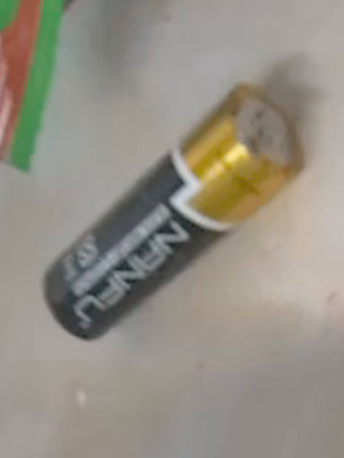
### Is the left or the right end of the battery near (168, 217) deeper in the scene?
left

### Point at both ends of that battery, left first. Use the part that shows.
(55, 321) and (285, 110)

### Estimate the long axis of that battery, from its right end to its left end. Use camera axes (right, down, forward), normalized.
x=-0.57, y=0.46, z=0.68

